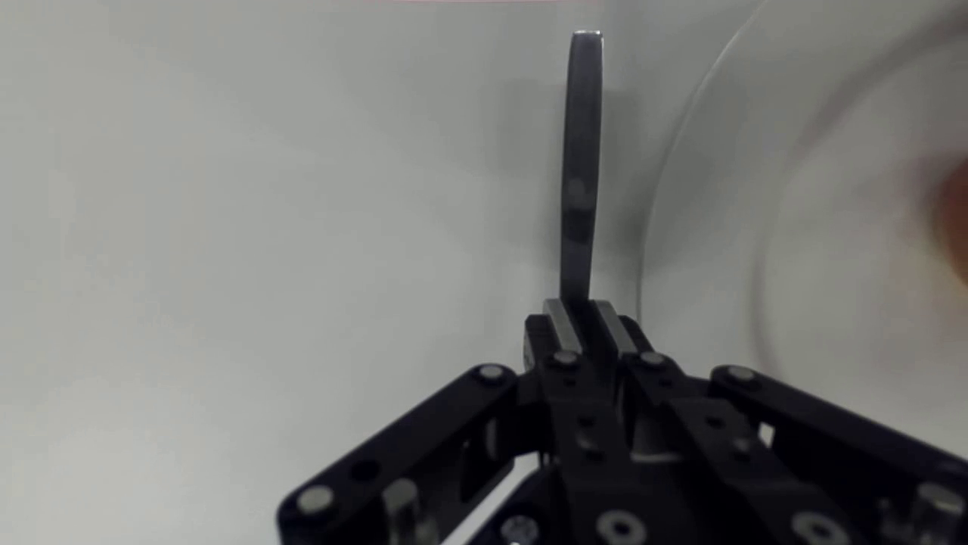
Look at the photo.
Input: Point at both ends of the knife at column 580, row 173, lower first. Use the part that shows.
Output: column 573, row 302 and column 587, row 31
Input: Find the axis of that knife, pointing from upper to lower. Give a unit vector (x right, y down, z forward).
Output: x=-0.02, y=0.99, z=0.15
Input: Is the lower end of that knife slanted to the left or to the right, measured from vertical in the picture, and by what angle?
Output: 3° left
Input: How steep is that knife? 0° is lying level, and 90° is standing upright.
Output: 2°
